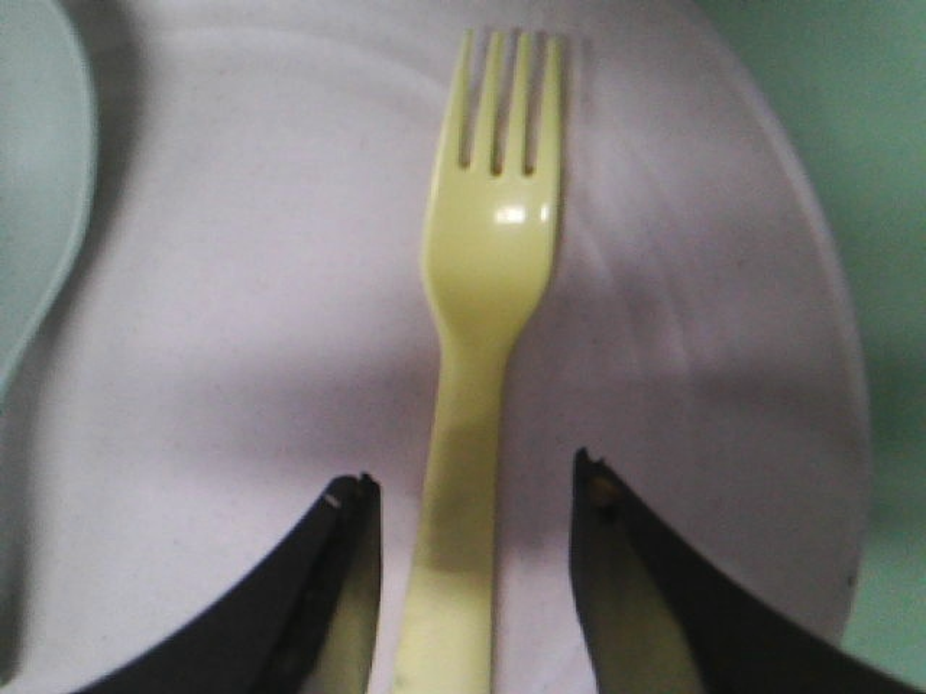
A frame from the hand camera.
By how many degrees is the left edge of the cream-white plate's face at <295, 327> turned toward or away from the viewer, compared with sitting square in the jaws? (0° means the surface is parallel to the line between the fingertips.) 1° away
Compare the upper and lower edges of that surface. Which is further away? lower
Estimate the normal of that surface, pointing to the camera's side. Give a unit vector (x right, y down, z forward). x=-0.03, y=0.16, z=-0.99
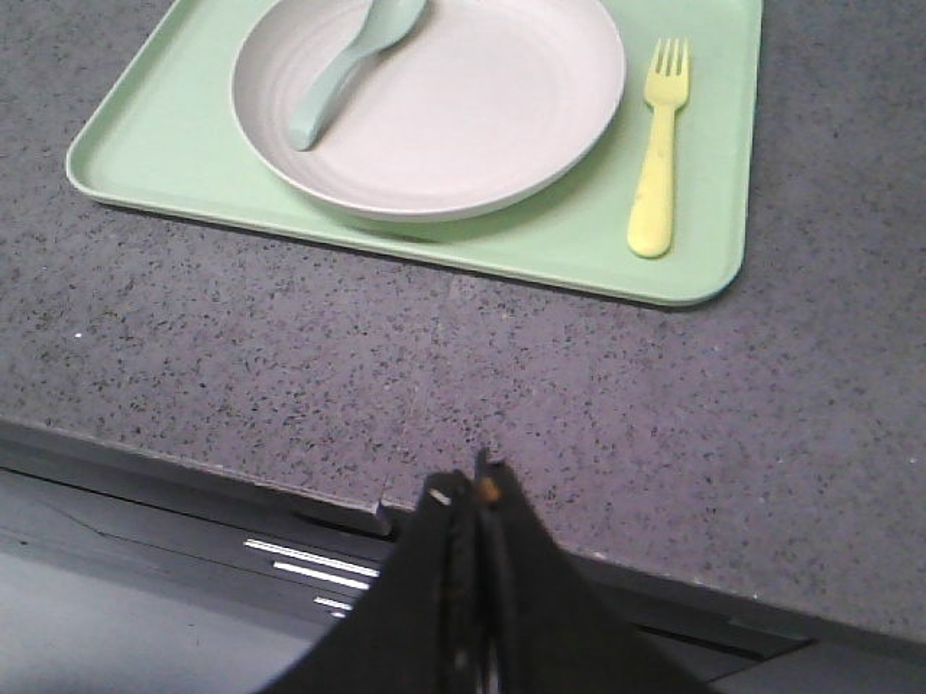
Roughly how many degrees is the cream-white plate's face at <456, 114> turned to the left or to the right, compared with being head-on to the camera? 4° left
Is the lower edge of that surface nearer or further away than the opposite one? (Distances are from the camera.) nearer
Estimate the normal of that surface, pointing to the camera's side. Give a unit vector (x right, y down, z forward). x=-0.04, y=-0.48, z=-0.88
